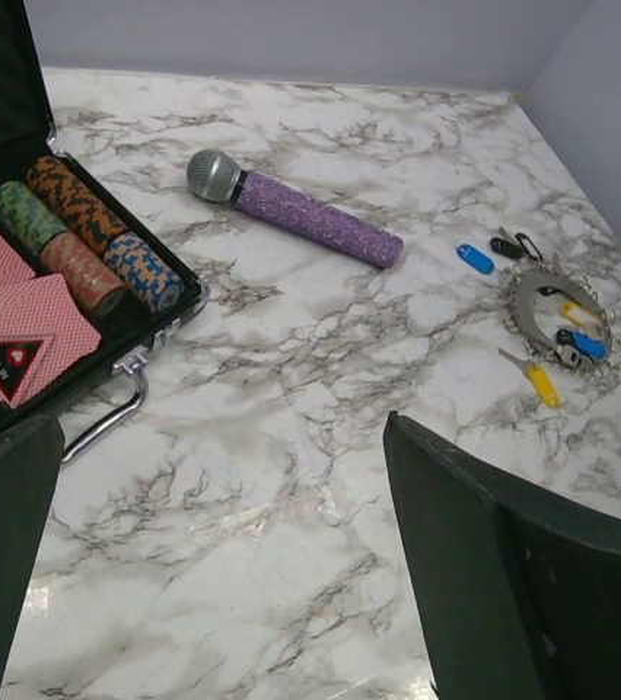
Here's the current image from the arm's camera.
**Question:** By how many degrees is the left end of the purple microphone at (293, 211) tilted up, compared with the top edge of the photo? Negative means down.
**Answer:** 23

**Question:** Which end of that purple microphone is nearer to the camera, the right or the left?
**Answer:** The left end

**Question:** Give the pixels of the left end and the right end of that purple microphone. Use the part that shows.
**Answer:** (188, 168) and (398, 255)

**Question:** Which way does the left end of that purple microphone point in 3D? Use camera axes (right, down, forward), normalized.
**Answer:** (-0.90, -0.34, -0.27)

